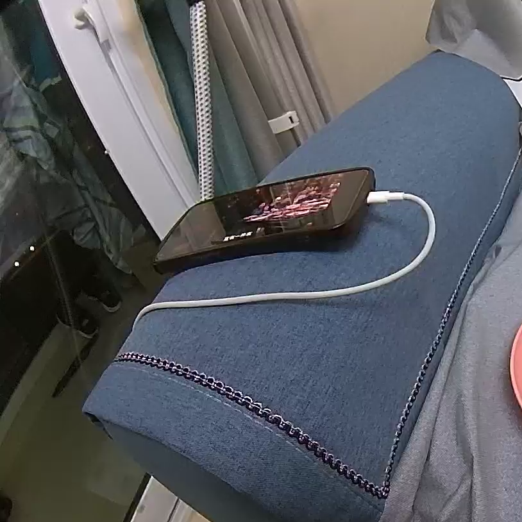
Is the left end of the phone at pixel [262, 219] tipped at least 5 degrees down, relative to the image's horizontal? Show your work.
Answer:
Ends: left [150, 252]; right [377, 197]
Result: yes
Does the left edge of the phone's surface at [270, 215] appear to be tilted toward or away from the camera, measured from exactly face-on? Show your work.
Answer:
Normal (right, down, forward): [-0.40, -0.76, -0.52]
Result: away
